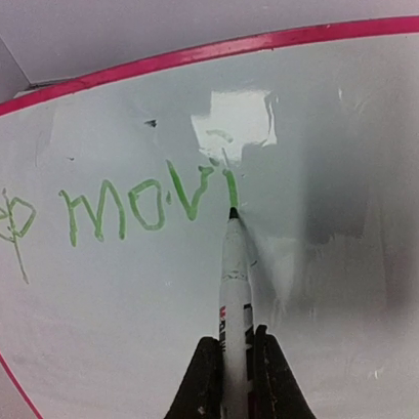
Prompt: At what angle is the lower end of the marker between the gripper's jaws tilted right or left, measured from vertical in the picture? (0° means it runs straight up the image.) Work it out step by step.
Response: Ends: lower x=239, y=418; upper x=234, y=208
Result: 1° right.

